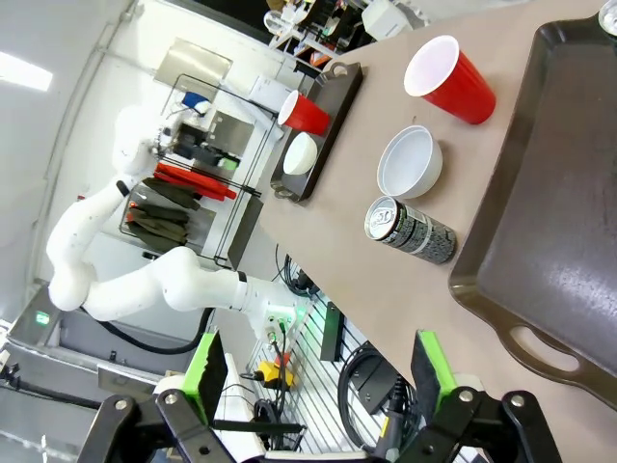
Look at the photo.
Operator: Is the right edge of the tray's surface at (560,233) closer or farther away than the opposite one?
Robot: closer
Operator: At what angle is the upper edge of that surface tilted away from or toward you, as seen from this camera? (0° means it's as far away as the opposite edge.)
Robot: away by 19 deg
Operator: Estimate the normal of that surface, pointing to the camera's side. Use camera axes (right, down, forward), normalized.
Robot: [-0.85, -0.30, -0.44]
